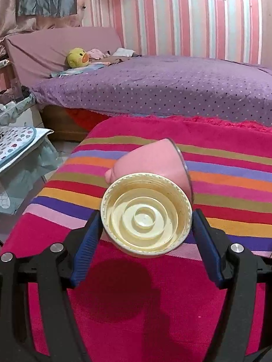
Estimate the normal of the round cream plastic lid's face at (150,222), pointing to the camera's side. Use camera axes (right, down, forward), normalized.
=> [0.07, -0.48, -0.87]
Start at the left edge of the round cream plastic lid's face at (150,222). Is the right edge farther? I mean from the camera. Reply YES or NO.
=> YES
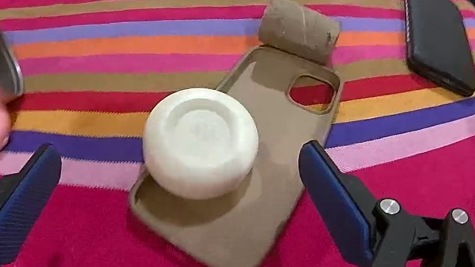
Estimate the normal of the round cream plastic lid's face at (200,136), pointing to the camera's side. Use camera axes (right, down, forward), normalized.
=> [0.23, -0.48, -0.84]
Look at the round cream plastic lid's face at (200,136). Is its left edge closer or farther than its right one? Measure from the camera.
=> closer
